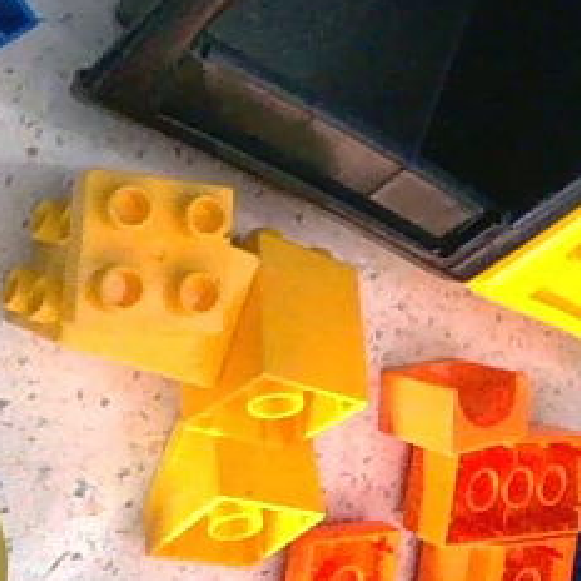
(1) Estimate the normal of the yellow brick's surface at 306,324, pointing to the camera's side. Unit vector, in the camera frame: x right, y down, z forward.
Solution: [0.61, -0.42, -0.67]
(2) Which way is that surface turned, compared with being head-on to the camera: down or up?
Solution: Up.
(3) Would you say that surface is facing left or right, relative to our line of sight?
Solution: Right.
